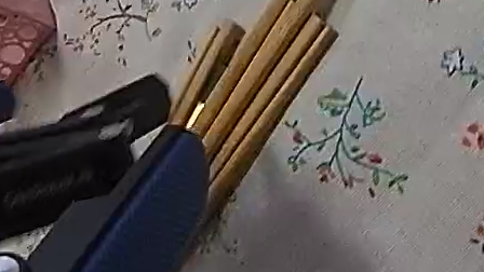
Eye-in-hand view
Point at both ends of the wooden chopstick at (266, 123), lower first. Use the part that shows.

(202, 218) and (332, 28)

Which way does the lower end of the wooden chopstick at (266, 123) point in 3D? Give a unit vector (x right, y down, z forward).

[-0.55, 0.79, 0.28]

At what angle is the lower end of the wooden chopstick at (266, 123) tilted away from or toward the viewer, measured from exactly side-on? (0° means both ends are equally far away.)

15° away

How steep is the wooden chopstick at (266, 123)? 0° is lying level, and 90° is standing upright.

2°

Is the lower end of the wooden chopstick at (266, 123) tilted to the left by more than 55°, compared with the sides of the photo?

no

